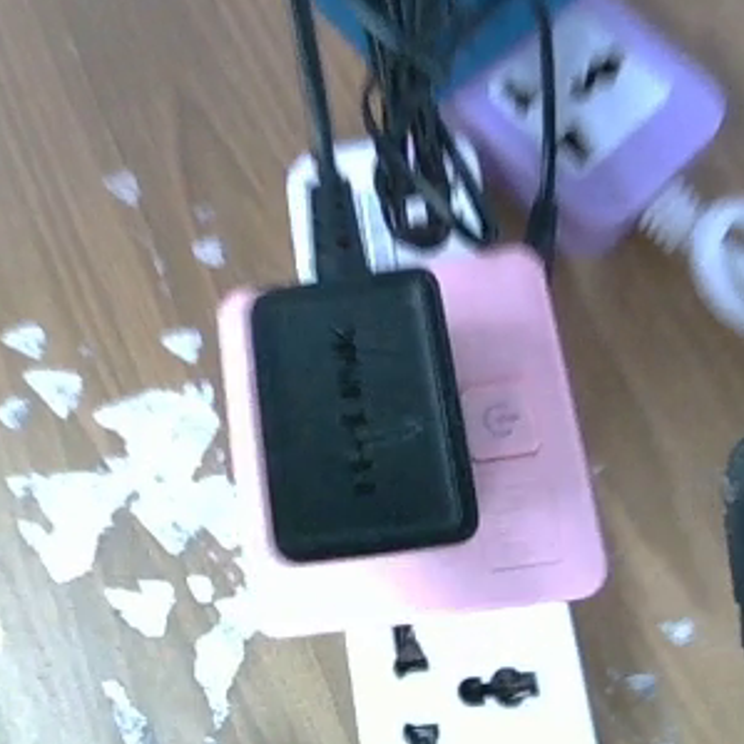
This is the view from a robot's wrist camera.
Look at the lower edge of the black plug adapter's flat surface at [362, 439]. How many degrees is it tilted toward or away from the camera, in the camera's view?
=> 4 degrees toward.
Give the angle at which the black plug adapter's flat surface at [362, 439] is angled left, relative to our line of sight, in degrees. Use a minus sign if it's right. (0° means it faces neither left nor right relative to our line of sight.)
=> 4
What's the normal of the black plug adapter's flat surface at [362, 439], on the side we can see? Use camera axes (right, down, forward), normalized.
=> [-0.06, -0.14, -0.99]
